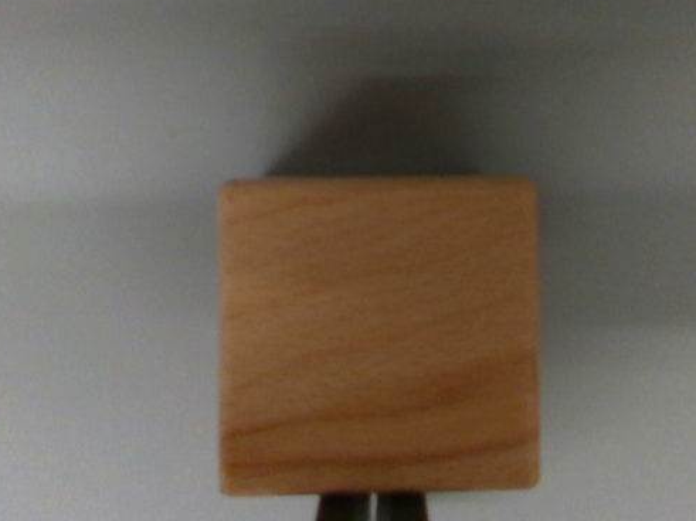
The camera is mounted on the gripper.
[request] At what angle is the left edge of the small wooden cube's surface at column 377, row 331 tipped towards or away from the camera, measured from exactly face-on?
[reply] 0°
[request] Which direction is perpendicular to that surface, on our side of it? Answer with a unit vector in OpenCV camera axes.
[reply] x=-0.03, y=0.06, z=-1.00
